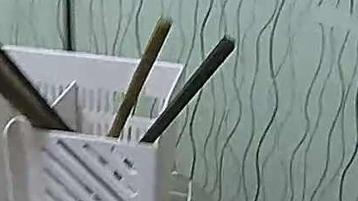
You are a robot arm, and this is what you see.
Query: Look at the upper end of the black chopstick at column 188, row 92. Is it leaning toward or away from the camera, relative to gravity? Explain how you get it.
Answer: Ends: upper column 232, row 39; lower column 144, row 144
Axis, lower to upper (right, down, forward): [0.47, -0.56, -0.69]
Up: [0.06, -0.90, -0.42]
Result: toward
